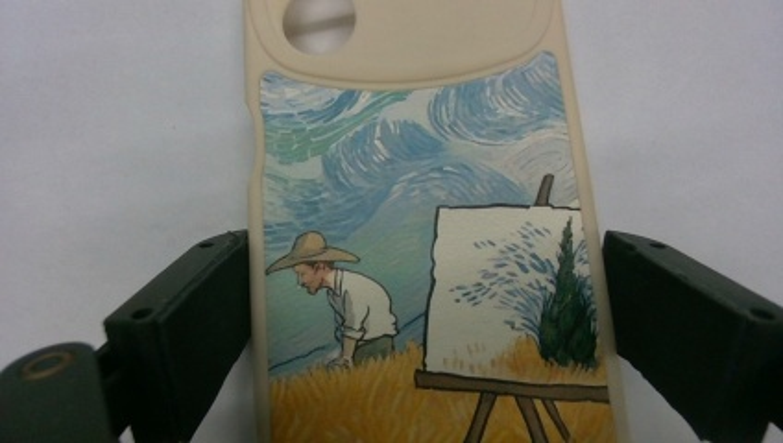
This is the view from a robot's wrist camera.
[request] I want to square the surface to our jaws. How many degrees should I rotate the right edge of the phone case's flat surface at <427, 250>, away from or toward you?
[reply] turn it 1° toward me
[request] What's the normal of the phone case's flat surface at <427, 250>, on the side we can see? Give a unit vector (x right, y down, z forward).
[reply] (0.02, -0.19, -0.98)
